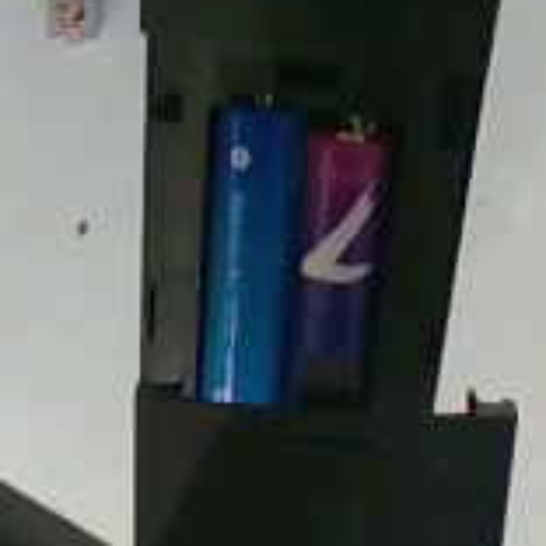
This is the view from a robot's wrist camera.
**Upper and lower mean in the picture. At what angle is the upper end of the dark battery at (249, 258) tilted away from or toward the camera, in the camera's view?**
Toward the camera by 7°

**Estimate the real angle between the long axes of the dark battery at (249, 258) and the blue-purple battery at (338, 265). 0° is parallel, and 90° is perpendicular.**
1°

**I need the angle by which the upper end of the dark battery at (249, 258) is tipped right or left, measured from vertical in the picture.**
Right by 4°

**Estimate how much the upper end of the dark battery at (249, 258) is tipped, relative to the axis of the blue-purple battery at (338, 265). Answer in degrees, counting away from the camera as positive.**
1

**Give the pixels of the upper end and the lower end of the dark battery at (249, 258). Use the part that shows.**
(260, 107) and (238, 403)

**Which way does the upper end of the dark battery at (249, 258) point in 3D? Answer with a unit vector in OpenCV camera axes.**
(0.08, -0.99, -0.14)

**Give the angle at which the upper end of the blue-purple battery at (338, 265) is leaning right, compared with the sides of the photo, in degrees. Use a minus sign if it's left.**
5

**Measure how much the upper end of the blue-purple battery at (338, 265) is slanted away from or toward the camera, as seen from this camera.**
Toward the camera by 8°

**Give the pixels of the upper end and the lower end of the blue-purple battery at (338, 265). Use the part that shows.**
(349, 126) and (327, 400)

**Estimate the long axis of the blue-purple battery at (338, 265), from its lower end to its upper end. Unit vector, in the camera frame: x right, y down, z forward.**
(0.07, -0.99, -0.15)

